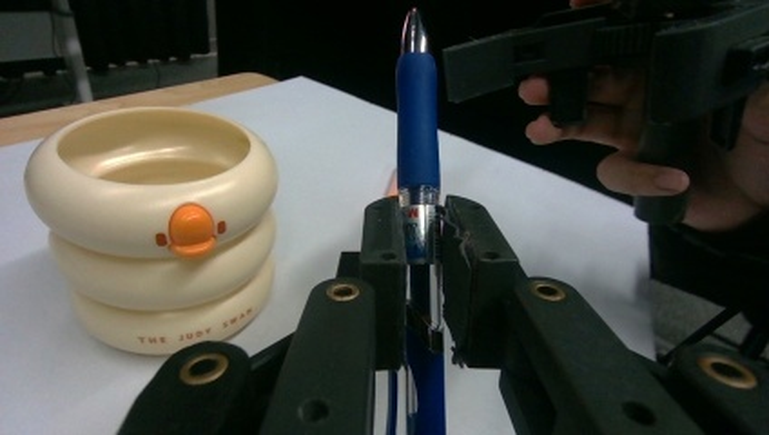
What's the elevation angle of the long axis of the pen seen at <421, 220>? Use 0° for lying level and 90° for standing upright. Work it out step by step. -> Ends: lower <427, 433>; upper <414, 9>
Axis, upper to lower (right, down, forward): [0.01, 0.98, -0.20]
Up: [0.19, -0.80, -0.56]
Result: 42 degrees
